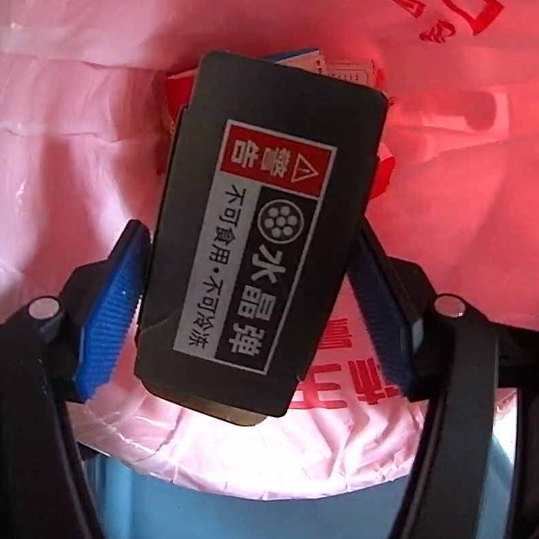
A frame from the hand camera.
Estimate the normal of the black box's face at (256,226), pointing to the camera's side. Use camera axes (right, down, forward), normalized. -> [-0.07, 0.38, -0.92]
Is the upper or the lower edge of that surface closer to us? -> upper
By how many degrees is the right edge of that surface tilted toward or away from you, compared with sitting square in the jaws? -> 7 deg toward
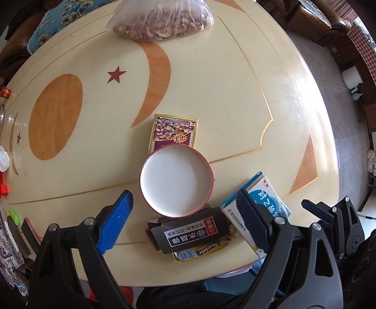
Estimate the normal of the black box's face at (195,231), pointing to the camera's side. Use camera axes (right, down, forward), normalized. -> [0.05, -0.04, -1.00]
